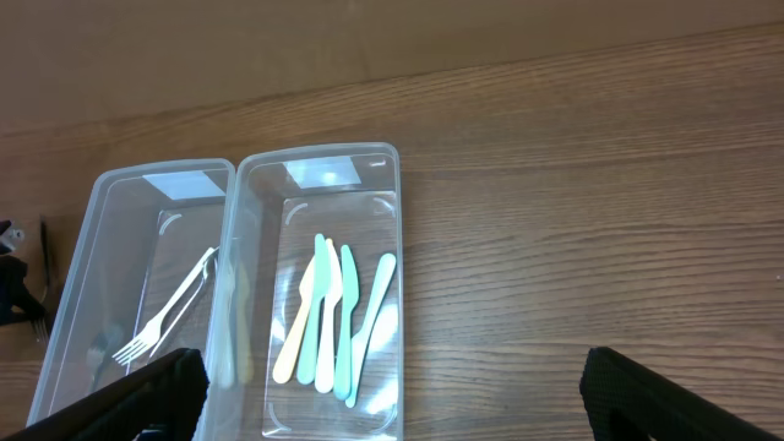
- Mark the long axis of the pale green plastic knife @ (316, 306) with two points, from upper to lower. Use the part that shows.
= (327, 235) and (304, 384)
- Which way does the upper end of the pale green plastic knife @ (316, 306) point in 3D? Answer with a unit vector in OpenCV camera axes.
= (0.09, -0.94, 0.34)
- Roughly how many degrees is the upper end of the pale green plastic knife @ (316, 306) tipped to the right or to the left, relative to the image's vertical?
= 9° to the right.
